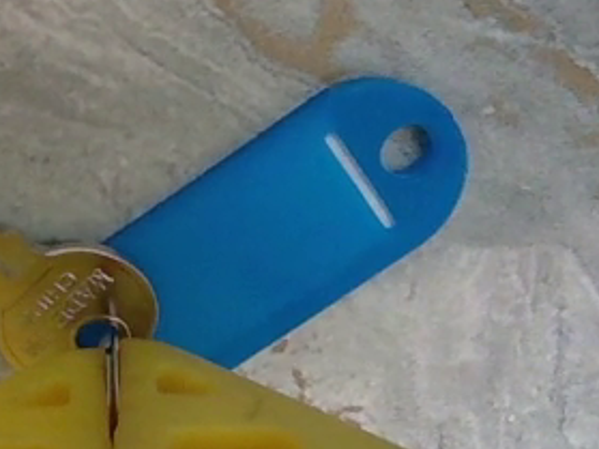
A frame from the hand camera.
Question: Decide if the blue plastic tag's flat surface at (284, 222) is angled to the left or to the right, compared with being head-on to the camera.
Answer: To the right.

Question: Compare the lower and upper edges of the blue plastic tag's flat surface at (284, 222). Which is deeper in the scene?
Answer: The lower edge.

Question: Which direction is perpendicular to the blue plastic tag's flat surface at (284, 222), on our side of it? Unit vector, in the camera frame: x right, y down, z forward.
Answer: [0.30, 0.46, -0.84]

